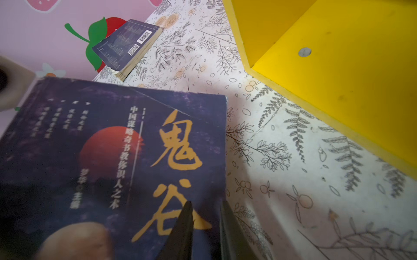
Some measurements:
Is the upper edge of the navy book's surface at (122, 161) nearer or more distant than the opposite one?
more distant
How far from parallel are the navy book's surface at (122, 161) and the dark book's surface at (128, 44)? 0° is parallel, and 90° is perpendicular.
30°
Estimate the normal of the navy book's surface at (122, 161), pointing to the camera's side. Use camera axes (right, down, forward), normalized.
[0.12, -0.33, -0.93]
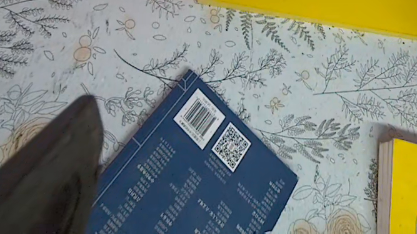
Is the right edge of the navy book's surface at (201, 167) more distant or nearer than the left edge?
more distant
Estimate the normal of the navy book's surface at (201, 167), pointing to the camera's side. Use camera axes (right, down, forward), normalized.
[0.24, -0.17, -0.96]
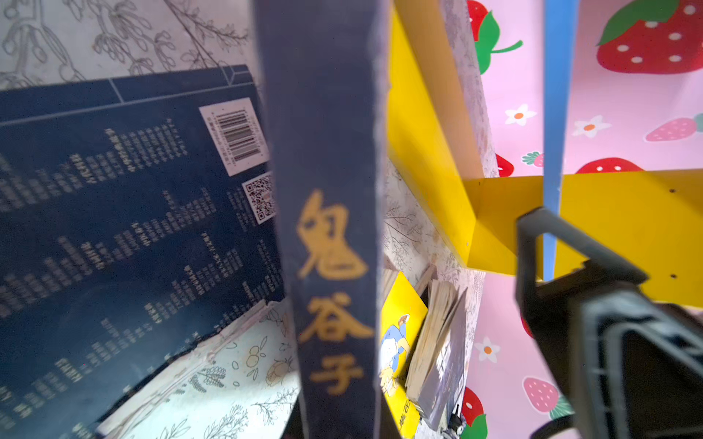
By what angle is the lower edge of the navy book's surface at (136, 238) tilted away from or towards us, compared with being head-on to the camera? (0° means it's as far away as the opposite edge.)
5° away from us
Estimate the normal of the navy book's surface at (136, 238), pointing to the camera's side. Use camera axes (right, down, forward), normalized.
[0.76, 0.04, -0.64]
